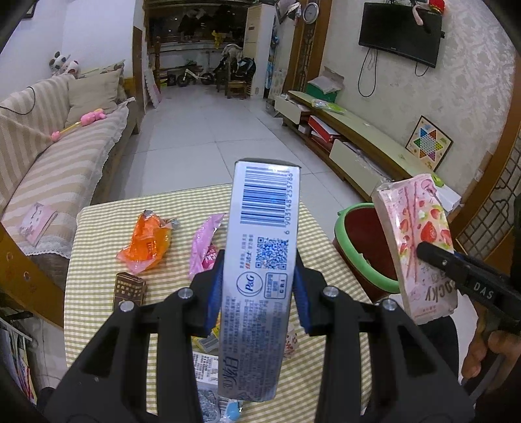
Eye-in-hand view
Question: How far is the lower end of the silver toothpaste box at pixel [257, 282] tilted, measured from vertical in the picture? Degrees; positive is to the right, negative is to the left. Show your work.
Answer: Ends: lower [246, 401]; upper [266, 160]
Result: -5

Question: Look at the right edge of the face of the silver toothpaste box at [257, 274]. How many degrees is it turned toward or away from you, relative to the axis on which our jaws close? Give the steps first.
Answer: Normal (right, down, forward): [0.04, -0.15, -0.99]
Line between the fingertips: [1.00, 0.01, 0.02]
Result: Away by 1°

